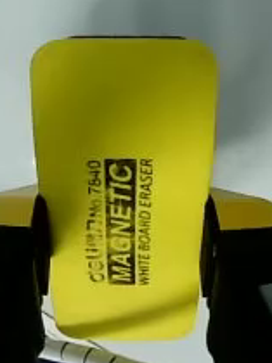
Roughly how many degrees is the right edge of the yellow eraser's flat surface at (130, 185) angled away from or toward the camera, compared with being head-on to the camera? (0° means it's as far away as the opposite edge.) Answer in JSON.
{"direction": "toward", "degrees": 1}

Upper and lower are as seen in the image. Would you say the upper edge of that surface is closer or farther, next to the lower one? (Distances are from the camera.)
closer

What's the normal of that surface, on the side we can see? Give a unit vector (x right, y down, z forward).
(-0.01, 0.37, -0.93)

